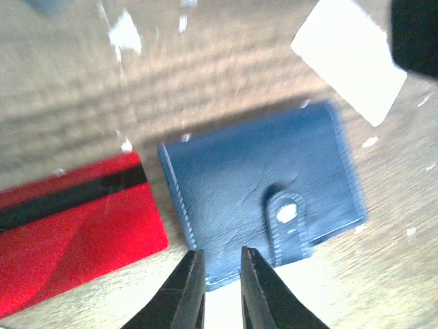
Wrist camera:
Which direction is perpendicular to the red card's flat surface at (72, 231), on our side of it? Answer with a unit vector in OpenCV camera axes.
(0.29, -0.04, -0.96)
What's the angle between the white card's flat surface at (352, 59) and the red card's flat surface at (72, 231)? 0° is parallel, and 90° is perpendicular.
0°.
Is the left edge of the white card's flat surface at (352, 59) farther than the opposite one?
Nope.
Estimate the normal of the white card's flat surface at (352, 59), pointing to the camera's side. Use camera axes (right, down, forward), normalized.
(0.29, -0.03, -0.96)
